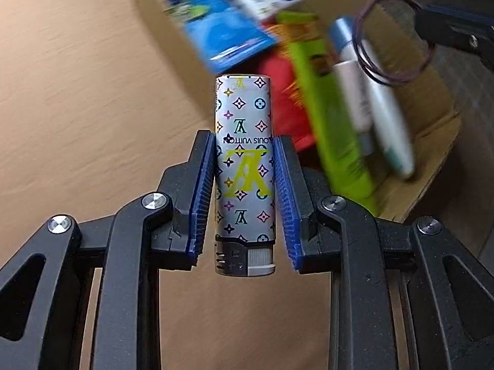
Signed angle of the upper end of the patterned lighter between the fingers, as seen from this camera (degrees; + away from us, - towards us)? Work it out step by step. Ends: upper x=242, y=74; lower x=246, y=276
Axis, lower to upper (right, down, forward): x=-0.02, y=-1.00, z=0.02
Result: 3
